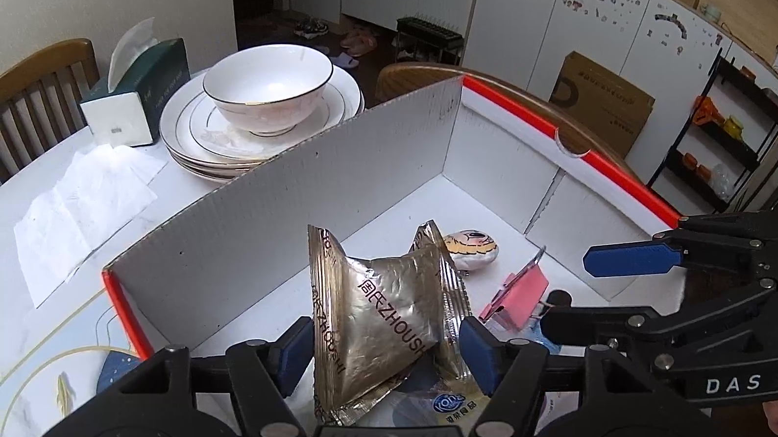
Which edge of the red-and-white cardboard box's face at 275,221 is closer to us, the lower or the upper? Upper
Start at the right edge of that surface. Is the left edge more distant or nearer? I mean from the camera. Nearer
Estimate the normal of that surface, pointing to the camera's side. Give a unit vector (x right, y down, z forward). x=0.72, y=0.54, z=-0.43
